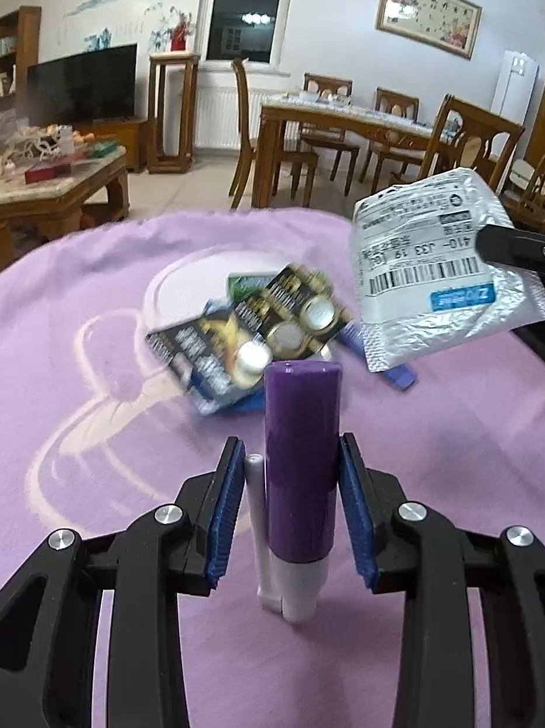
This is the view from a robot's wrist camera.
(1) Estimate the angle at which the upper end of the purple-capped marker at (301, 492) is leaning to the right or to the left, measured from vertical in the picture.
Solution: 2° to the right
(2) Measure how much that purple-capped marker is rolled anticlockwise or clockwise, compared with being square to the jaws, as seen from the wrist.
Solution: 1° clockwise
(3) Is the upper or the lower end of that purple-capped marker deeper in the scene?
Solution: the lower end
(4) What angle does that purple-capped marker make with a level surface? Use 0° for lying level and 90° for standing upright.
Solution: 54°
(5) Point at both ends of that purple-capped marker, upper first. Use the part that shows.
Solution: (305, 360) and (296, 622)
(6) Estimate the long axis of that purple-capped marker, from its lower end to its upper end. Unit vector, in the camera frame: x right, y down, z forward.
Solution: (0.01, -0.99, -0.16)
